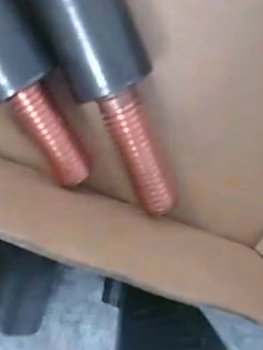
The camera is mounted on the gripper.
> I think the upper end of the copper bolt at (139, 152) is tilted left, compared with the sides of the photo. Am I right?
Yes.
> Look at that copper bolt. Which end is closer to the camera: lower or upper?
The upper end.
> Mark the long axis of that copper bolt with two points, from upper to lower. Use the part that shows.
(114, 92) and (164, 213)
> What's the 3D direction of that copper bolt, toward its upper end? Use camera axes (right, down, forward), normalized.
(-0.35, -0.86, -0.36)
